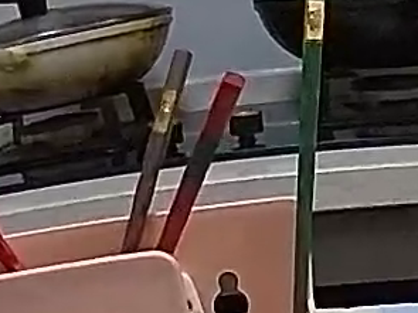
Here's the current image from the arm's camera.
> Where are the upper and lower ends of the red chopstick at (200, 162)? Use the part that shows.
(237, 73) and (164, 252)
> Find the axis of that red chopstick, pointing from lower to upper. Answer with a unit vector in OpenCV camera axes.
x=0.32, y=-0.82, z=-0.47
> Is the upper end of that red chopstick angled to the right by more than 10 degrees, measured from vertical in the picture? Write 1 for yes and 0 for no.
1
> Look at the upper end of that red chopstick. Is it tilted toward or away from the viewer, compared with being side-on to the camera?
Toward
